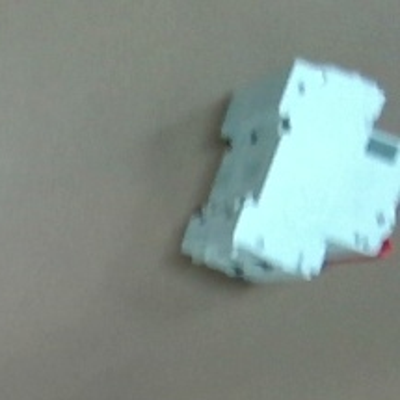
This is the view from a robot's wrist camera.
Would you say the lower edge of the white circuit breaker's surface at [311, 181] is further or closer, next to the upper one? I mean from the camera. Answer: Closer.
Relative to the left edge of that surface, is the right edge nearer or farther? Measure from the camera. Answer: Farther.
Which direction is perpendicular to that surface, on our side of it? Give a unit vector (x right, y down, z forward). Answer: [0.56, -0.12, -0.82]
